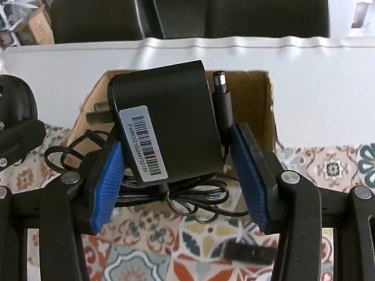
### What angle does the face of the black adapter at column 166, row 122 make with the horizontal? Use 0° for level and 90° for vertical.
41°

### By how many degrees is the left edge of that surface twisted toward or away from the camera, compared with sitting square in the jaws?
0°

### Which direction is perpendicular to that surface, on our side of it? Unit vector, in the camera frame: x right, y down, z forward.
(0.04, 0.14, -0.99)

